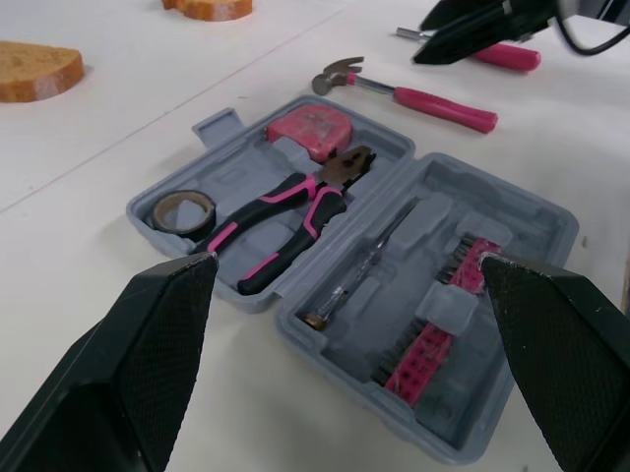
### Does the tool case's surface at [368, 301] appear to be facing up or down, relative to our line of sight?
Up

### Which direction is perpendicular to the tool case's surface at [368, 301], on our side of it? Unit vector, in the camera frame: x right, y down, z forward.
[0.05, -0.62, -0.79]

